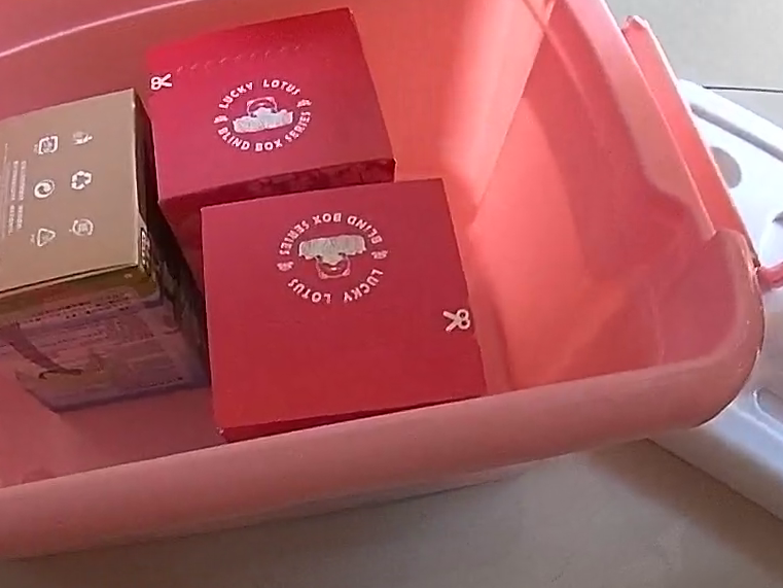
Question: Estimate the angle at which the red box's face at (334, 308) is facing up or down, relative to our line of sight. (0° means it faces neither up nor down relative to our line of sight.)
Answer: Up by 26 degrees

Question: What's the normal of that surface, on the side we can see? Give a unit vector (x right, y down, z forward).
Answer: x=0.01, y=-0.46, z=-0.89

